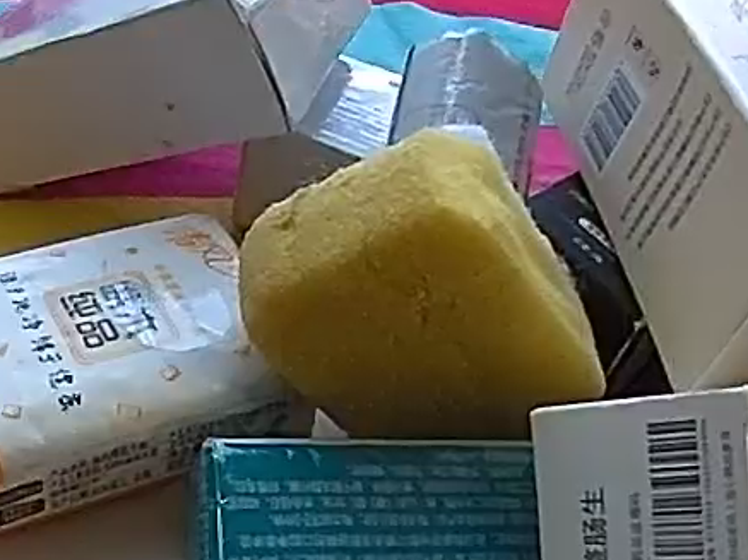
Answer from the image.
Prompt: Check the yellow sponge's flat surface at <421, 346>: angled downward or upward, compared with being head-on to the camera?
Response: Downward

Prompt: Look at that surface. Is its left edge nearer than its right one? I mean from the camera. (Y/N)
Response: Y

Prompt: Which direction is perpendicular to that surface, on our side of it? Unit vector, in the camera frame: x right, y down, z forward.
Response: [0.12, 0.66, -0.74]

